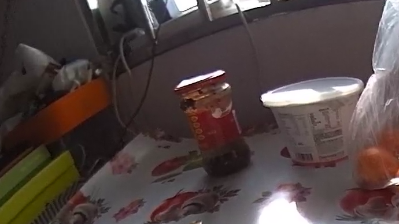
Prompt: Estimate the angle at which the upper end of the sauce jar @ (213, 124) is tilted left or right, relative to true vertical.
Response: 2° right

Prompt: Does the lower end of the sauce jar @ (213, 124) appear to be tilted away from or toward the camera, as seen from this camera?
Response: away

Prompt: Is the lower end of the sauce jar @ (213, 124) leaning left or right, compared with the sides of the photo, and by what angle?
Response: 17° right

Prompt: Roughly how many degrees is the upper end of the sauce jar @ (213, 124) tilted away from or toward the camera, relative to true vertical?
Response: 0°

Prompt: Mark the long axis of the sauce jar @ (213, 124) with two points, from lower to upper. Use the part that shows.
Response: (229, 173) and (199, 74)

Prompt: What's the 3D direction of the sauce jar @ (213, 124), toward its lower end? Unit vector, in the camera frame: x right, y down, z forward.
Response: (0.31, 0.93, 0.17)

